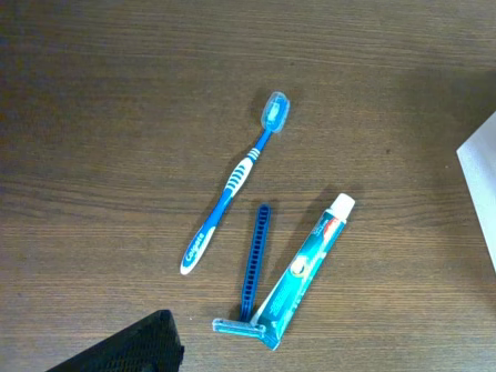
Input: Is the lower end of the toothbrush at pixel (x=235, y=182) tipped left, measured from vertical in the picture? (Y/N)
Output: Y
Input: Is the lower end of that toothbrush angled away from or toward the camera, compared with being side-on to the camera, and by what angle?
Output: Toward by 7 degrees.
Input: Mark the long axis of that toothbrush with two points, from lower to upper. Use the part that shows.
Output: (x=180, y=273) and (x=288, y=97)
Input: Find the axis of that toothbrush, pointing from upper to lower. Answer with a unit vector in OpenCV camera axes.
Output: x=-0.50, y=0.86, z=-0.13
